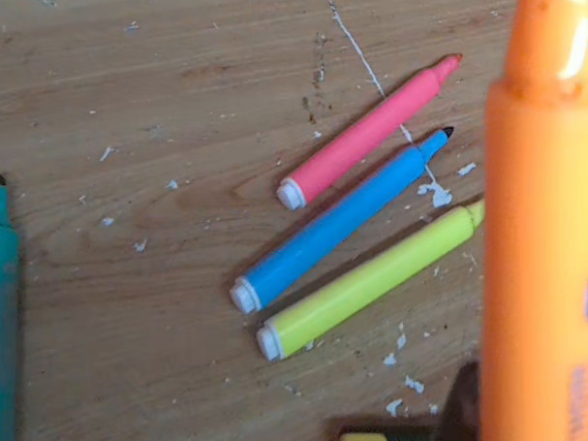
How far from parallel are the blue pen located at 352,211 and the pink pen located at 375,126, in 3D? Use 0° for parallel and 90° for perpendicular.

3 degrees

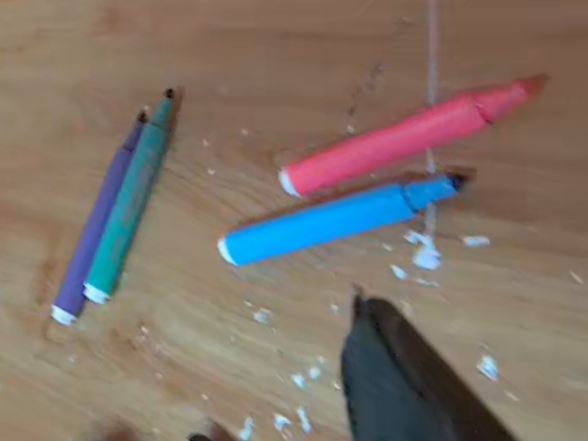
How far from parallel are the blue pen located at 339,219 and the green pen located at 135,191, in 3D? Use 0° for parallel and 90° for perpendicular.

63 degrees

